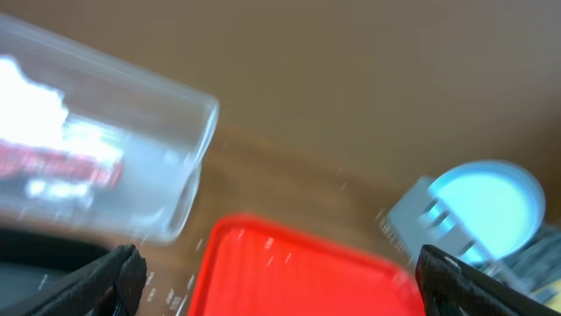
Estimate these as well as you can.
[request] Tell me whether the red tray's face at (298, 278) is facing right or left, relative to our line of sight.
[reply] right
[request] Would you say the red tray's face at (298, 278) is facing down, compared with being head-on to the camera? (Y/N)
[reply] N
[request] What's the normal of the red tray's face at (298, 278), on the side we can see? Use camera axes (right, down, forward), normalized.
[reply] [0.41, -0.80, -0.43]
